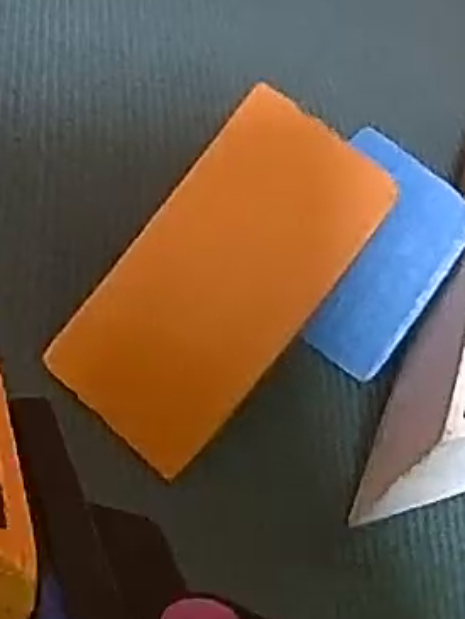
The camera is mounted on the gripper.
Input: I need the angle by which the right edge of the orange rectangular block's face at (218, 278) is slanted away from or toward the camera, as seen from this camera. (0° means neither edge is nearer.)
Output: Toward by 6°
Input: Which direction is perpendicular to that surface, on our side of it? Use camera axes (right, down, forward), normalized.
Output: (-0.09, -0.09, -0.99)
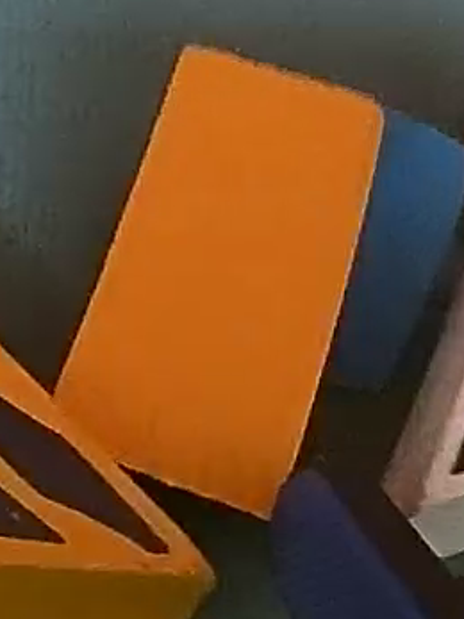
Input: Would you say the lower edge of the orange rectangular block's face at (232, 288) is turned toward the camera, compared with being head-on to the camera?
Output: Yep
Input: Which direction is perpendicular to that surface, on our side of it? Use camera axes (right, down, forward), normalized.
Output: (0.11, -0.43, -0.90)
